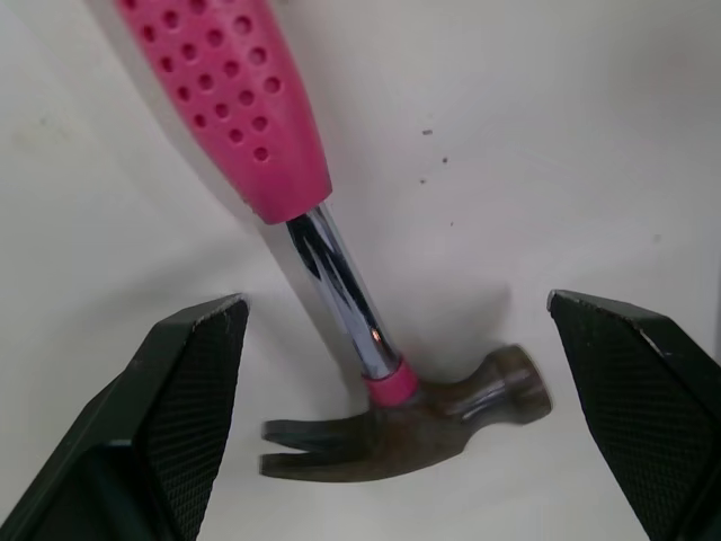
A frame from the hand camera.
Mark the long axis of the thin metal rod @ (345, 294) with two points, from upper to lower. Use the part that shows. (302, 214) and (388, 376)
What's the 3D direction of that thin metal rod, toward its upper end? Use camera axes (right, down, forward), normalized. x=-0.42, y=-0.83, z=-0.38
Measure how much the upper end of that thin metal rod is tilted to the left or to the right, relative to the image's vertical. left by 28 degrees
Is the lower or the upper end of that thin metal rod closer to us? upper
